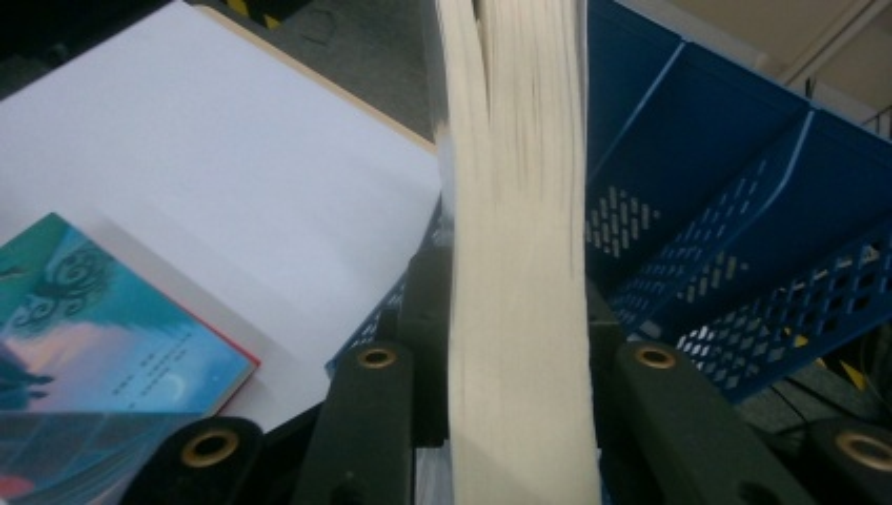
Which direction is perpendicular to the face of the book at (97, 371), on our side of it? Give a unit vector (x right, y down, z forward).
x=0.11, y=-0.42, z=-0.90
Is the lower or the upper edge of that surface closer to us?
Lower.
